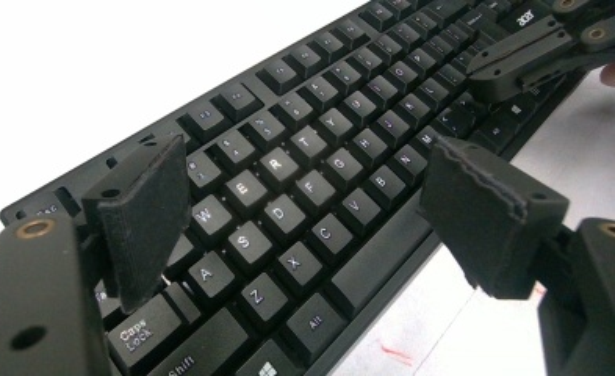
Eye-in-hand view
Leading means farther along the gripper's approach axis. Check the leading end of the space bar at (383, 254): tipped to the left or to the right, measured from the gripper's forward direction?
To the right.
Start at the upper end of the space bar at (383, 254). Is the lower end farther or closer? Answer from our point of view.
Closer.
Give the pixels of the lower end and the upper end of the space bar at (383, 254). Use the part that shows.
(336, 306) and (430, 202)
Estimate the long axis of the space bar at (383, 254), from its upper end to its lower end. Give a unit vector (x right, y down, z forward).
x=-0.68, y=0.57, z=-0.46
